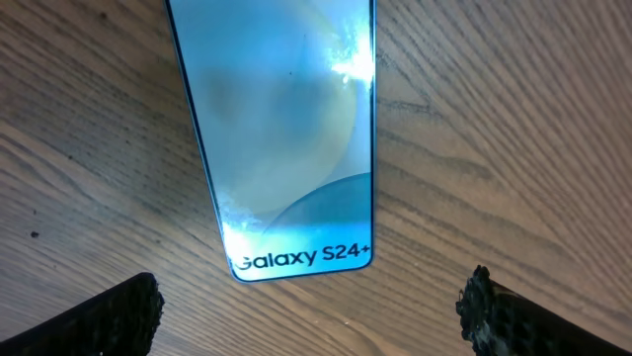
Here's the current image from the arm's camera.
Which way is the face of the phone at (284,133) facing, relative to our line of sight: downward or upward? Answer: down
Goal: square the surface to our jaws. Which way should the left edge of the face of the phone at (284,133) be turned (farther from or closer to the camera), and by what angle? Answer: turn it 6° farther from the camera
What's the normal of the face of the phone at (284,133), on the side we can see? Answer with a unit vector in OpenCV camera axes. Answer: (0.10, 0.43, -0.90)
